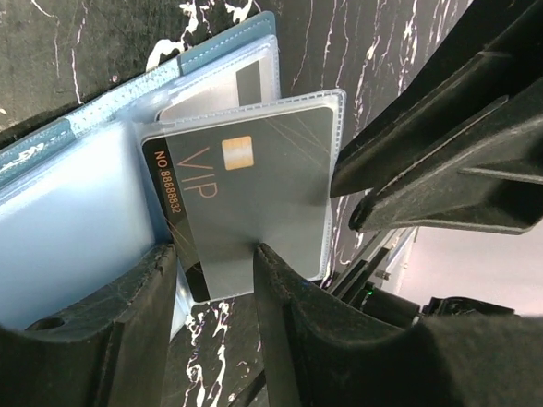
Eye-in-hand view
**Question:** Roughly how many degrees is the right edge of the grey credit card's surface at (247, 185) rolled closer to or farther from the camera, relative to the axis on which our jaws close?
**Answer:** 3 degrees farther.

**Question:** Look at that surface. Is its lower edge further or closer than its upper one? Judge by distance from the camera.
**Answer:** Further.

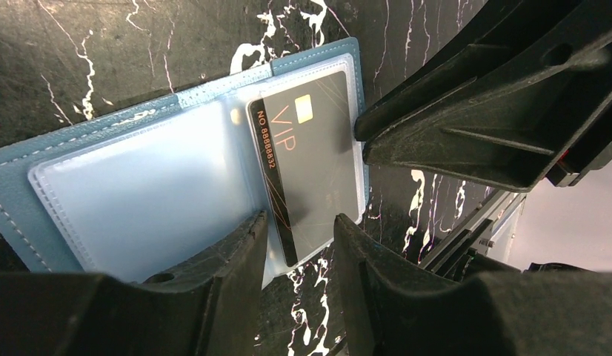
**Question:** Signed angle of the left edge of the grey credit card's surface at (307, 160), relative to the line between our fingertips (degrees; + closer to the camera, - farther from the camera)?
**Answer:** 41

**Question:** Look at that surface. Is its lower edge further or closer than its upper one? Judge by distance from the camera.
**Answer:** Further.

